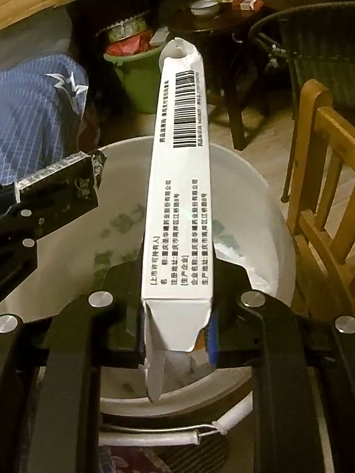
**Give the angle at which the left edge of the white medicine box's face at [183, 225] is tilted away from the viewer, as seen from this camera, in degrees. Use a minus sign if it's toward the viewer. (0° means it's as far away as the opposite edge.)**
5

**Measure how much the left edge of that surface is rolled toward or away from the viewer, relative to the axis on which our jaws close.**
away from the viewer by 6°

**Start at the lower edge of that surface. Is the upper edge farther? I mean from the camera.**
yes

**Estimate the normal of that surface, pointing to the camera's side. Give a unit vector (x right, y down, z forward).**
x=-0.09, y=-0.45, z=-0.89

